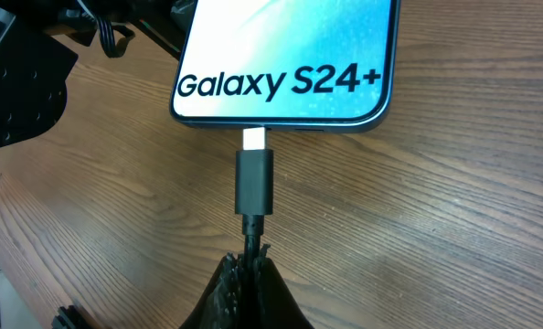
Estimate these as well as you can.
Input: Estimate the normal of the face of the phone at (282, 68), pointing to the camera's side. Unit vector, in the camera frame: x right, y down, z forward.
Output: [-0.32, -0.24, -0.92]
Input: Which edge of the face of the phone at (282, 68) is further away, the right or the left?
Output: left
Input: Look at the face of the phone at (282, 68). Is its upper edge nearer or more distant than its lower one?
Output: more distant
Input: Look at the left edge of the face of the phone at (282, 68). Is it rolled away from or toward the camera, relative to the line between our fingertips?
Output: away
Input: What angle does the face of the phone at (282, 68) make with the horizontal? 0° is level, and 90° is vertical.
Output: 5 degrees
